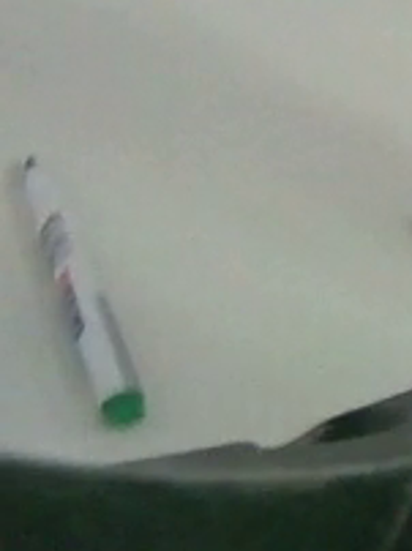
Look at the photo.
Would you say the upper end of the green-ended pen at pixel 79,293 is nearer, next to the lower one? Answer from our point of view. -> No.
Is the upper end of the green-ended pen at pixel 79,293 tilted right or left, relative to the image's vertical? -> Left.
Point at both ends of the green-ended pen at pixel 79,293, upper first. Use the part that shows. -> 25,160 and 131,424
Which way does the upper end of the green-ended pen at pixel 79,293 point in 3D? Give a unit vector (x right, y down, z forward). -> [-0.27, -0.64, 0.72]
